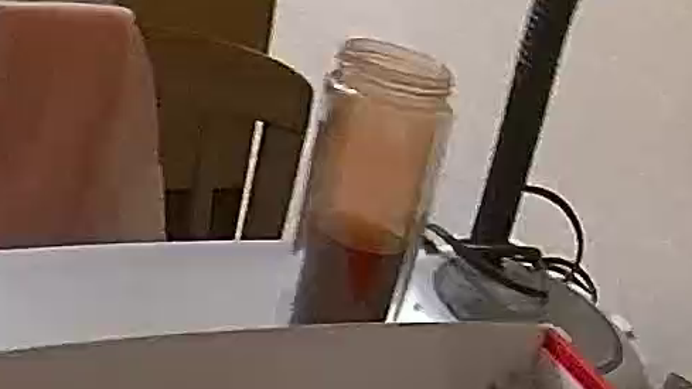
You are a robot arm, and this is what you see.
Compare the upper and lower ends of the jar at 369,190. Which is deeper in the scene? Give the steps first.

Ends: upper 402,46; lower 332,334
Axis, lower to upper (right, down, forward): (0.25, -0.91, -0.33)
Result: lower

